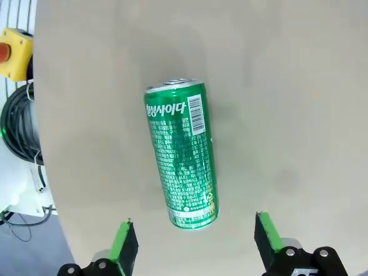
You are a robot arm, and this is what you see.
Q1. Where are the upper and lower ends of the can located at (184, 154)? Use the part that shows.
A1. (171, 80) and (198, 228)

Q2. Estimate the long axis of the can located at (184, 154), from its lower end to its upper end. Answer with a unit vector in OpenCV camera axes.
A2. x=-0.16, y=-0.94, z=-0.29

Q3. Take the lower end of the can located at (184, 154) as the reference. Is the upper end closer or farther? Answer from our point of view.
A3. Closer.

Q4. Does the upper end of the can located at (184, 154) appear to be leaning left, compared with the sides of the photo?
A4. Yes.

